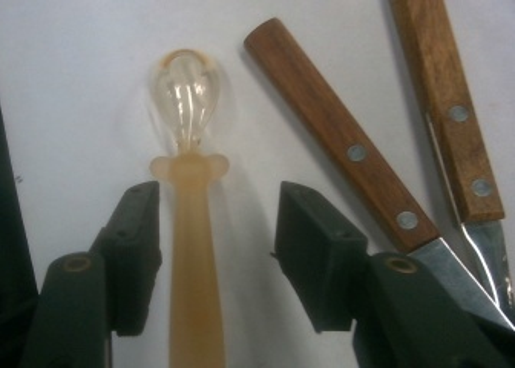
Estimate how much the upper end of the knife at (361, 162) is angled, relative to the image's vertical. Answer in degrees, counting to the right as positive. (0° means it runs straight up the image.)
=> -38
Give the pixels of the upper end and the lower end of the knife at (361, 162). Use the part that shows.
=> (256, 27) and (496, 334)
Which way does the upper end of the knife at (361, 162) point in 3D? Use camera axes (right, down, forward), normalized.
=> (-0.56, -0.82, 0.10)
